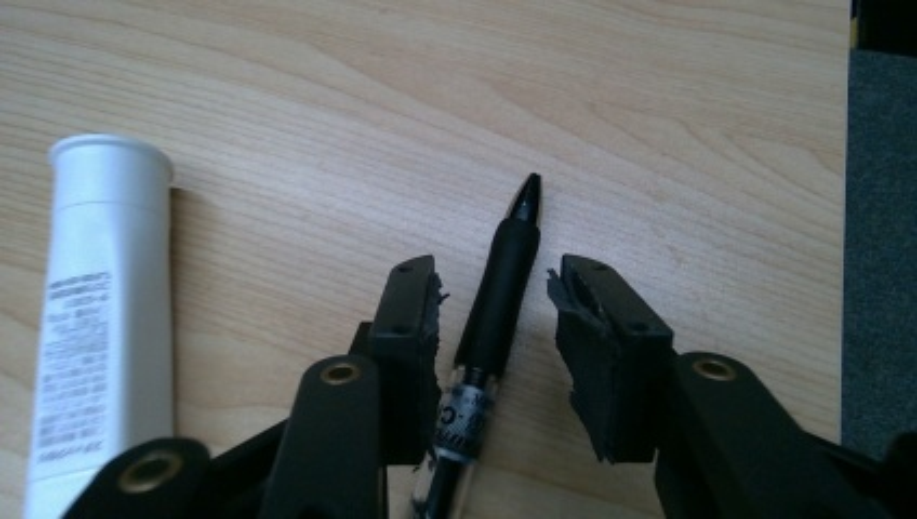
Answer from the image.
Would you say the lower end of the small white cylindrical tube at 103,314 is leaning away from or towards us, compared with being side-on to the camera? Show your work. Ends: lower 91,508; upper 114,136
Axis, upper to lower (right, down, forward): x=0.18, y=0.93, z=-0.31
Result: Towards.
